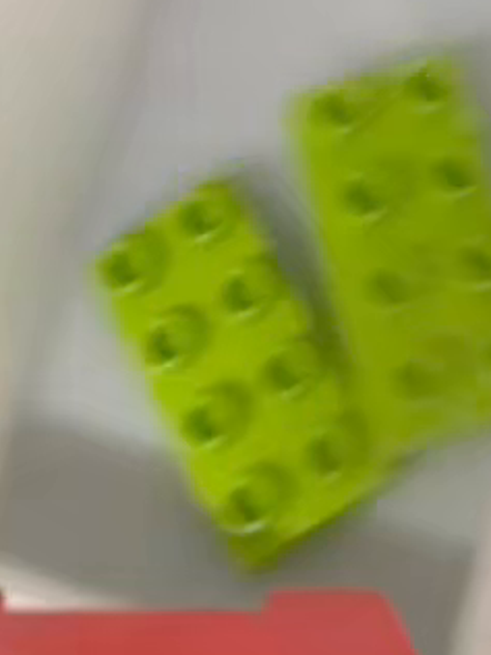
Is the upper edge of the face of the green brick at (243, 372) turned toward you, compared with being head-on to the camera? no
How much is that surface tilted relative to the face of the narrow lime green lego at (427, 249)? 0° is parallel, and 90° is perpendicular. 3 degrees
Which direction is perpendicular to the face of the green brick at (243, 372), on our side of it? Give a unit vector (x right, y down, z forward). (-0.19, -0.29, -0.94)
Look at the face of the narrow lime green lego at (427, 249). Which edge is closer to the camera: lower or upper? lower
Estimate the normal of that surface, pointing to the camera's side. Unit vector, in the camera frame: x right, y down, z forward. (-0.16, -0.26, -0.95)
